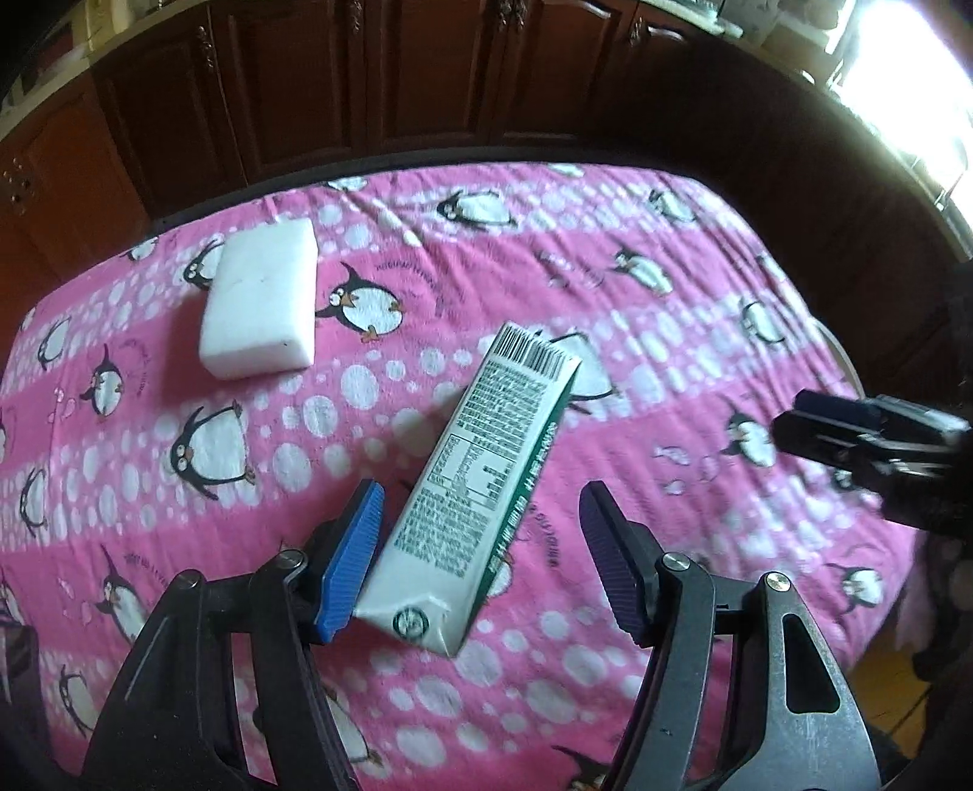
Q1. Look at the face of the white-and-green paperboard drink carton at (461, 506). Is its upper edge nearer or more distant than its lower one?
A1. more distant

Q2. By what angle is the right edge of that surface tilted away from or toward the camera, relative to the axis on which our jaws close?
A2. away by 6 degrees

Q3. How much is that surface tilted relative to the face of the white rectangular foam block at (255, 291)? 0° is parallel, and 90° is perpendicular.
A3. 4 degrees

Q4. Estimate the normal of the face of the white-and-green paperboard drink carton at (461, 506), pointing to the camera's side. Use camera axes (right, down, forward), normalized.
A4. [0.13, -0.43, -0.89]

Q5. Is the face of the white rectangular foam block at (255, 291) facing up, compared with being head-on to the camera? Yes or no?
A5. yes

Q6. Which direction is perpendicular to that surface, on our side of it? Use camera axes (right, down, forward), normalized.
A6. [0.17, -0.39, -0.90]

